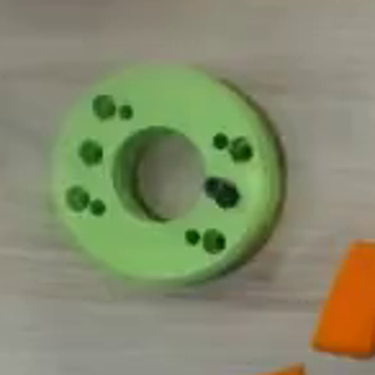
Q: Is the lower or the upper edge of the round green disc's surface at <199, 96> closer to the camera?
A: The lower edge.
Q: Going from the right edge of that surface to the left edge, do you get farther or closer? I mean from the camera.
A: Farther.
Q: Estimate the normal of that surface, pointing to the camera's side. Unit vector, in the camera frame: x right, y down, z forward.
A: x=-0.34, y=-0.09, z=-0.94
